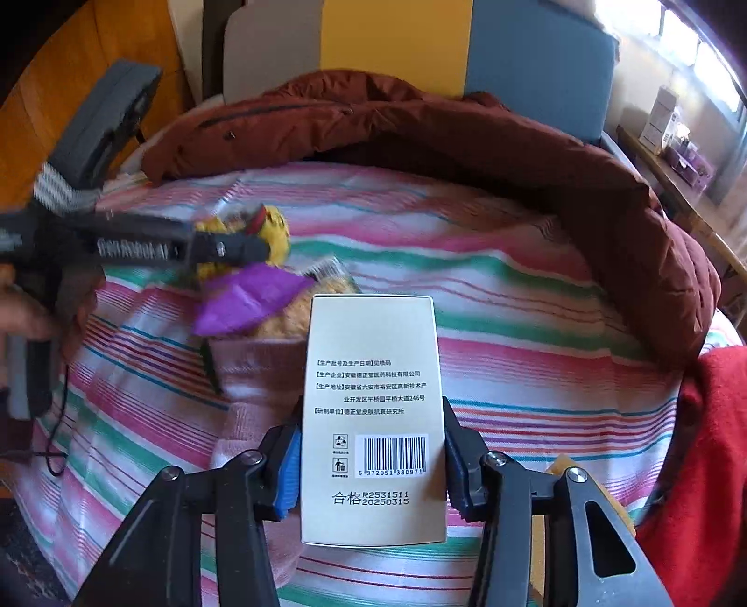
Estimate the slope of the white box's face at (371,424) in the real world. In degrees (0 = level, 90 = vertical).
2 deg.
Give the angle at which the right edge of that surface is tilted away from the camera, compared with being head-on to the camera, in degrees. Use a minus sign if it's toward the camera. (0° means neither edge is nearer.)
2
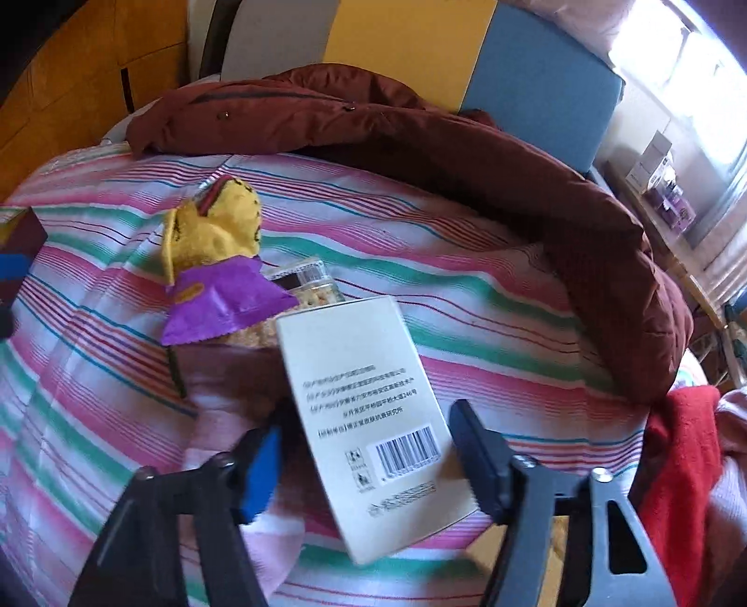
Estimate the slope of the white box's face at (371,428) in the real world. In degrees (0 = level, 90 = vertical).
2 deg.
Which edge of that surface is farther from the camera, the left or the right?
The right edge.
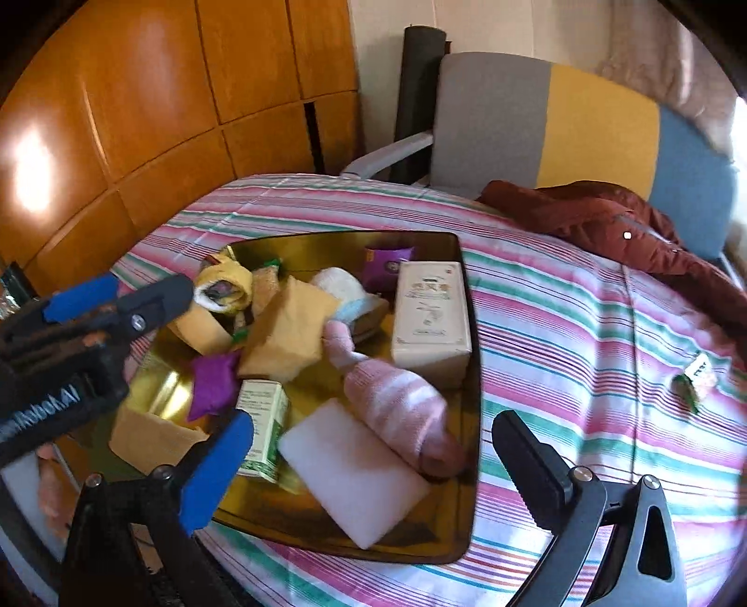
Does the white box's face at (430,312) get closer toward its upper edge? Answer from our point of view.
No.
